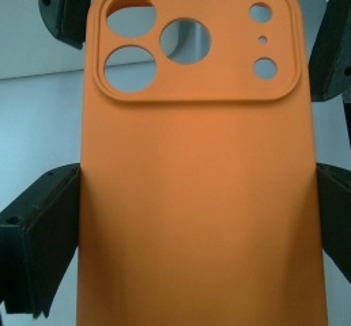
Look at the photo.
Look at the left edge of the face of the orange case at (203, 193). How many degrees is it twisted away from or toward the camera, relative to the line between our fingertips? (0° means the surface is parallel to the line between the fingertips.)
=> 0 deg
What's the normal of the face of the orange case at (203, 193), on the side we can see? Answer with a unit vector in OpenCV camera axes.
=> [0.03, -0.13, -0.99]
